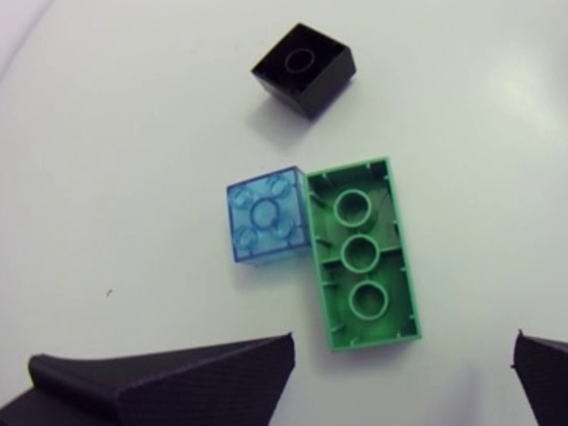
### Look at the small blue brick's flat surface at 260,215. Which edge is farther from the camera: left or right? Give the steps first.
Normal (right, down, forward): x=-0.38, y=-0.20, z=-0.90
Result: Left.

